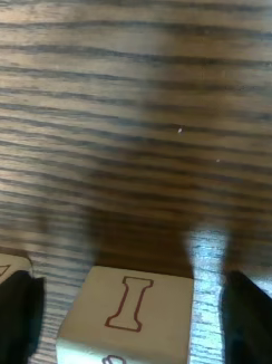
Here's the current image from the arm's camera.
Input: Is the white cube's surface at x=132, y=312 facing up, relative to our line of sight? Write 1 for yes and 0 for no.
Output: 1
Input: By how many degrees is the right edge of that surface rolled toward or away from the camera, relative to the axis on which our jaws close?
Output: 0 degrees
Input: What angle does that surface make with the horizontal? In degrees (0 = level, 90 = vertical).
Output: 90 degrees
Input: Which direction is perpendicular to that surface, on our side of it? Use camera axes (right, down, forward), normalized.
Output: x=0.03, y=-0.93, z=-0.37
